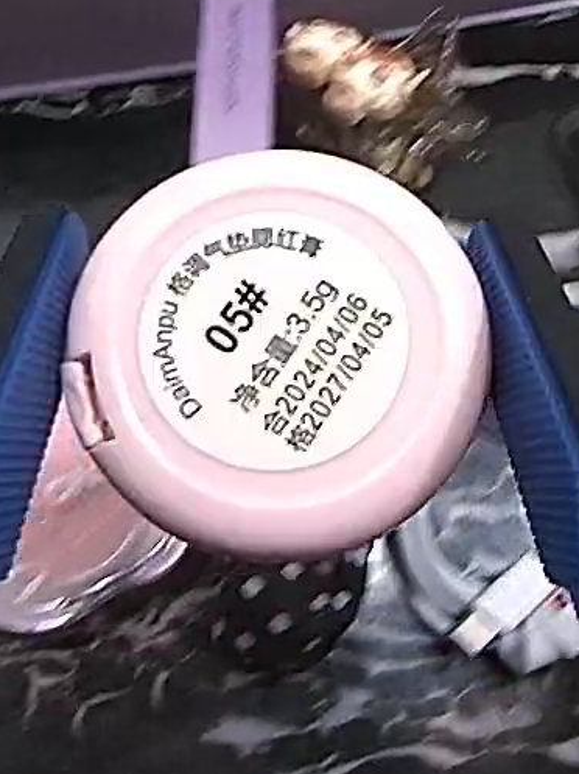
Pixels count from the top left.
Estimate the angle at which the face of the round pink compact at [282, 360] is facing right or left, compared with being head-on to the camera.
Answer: 1 degree right.
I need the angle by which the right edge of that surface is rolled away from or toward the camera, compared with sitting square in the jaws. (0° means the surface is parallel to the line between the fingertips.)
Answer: 1 degree toward the camera.
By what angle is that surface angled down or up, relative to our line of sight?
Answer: 10 degrees up.
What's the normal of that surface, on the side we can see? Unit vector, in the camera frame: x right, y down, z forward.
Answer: x=0.03, y=-0.14, z=-0.99
